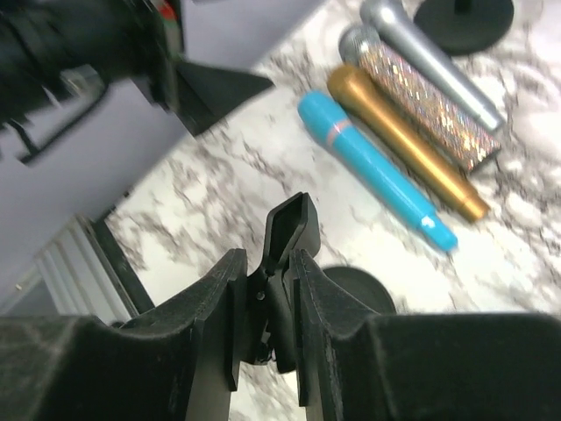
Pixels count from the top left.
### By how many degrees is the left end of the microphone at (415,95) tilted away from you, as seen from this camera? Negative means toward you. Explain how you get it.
Ends: left (344,31); right (486,162)
Axis, right to left (right, down, forward): [-0.52, -0.75, 0.41]
Result: 25

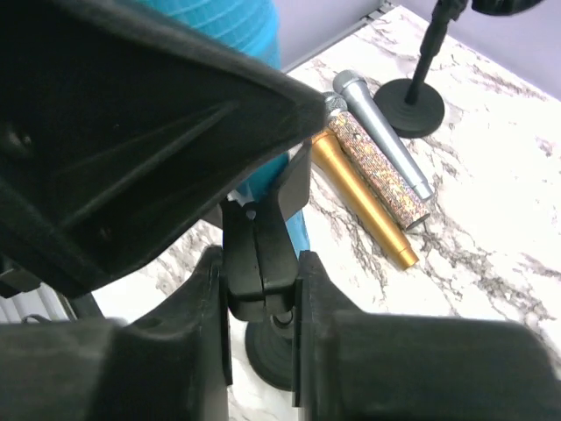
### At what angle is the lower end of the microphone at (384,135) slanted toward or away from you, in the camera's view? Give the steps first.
Ends: lower (429,198); upper (339,73)
Axis, upper to lower (right, down, forward): [0.44, 0.83, -0.36]
Result: toward by 23 deg

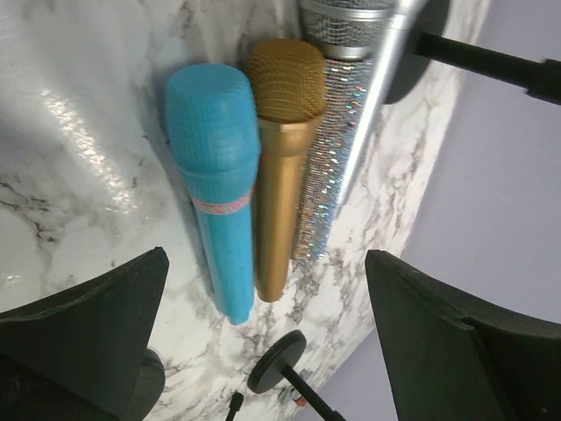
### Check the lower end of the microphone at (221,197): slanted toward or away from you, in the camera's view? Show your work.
Ends: lower (238,323); upper (204,64)
Axis, upper to lower (right, down, forward): [-0.04, 0.66, 0.75]
Result: away

